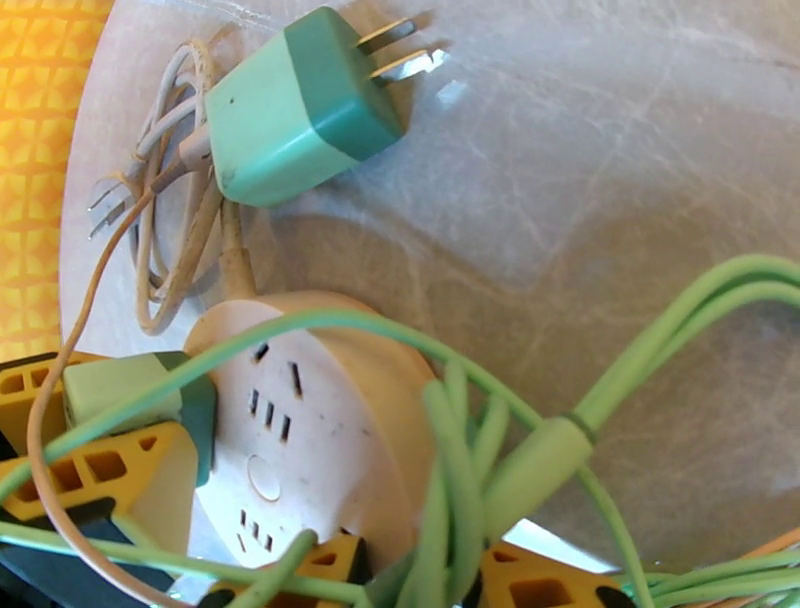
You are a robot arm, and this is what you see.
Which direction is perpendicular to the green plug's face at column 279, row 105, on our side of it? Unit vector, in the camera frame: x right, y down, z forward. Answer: x=-0.41, y=0.05, z=-0.91
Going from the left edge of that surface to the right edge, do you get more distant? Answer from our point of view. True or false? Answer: false
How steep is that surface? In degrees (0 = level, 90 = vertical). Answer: 10°
